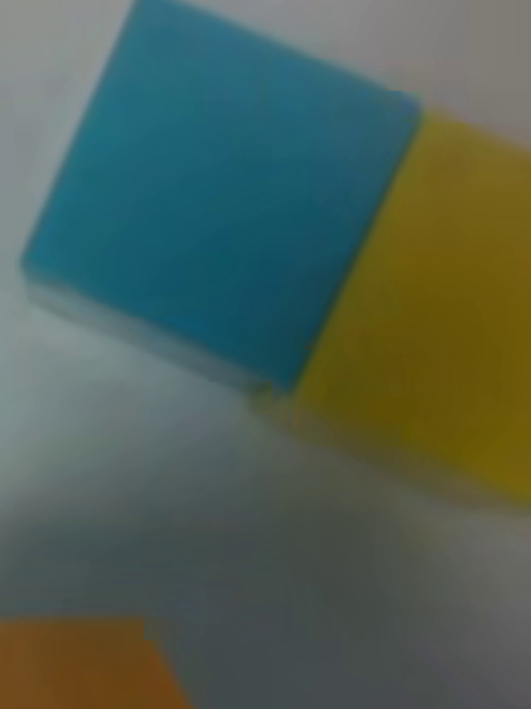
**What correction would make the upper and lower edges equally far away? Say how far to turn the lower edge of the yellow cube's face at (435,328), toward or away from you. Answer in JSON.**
{"turn": "away", "degrees": 3}

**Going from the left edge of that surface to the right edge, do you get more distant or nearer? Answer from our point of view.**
More distant

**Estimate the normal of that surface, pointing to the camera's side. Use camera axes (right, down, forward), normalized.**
(0.19, -0.04, -0.98)

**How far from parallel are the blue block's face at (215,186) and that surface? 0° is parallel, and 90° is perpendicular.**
2 deg

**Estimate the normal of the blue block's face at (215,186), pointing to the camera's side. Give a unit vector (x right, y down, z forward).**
(0.16, -0.06, -0.99)

